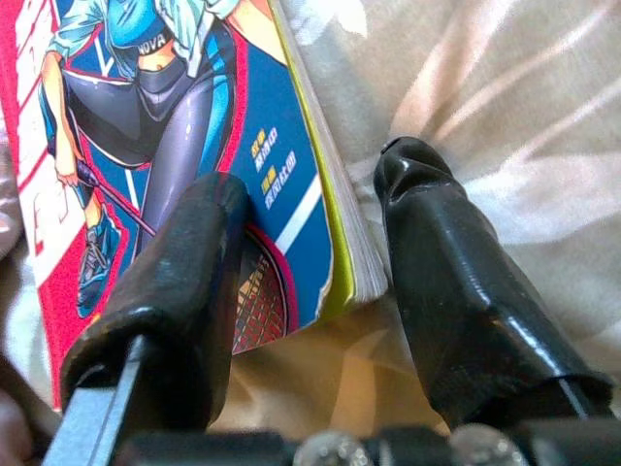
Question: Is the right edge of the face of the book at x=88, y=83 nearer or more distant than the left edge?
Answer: Nearer

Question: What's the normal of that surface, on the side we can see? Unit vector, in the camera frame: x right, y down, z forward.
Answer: [-0.47, -0.01, -0.88]

